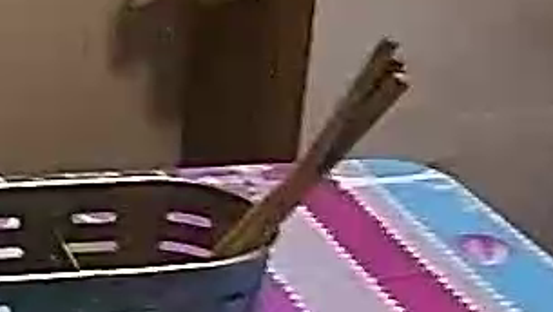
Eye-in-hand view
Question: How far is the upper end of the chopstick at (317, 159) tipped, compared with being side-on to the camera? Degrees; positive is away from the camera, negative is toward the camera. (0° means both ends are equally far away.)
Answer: -17

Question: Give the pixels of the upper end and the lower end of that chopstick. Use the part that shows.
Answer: (408, 54) and (224, 263)

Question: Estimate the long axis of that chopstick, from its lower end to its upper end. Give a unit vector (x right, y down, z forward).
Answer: [0.63, -0.71, -0.31]

